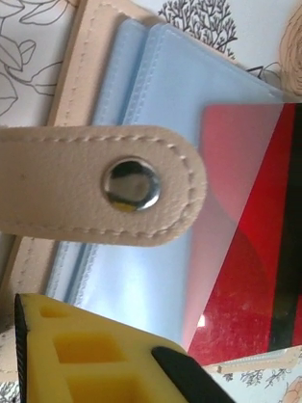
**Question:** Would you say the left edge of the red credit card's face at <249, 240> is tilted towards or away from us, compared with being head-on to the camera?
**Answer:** Towards.

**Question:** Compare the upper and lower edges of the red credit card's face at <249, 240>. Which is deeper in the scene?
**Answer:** Lower.

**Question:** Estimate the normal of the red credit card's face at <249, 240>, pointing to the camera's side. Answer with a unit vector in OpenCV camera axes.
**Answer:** [0.63, 0.21, -0.74]

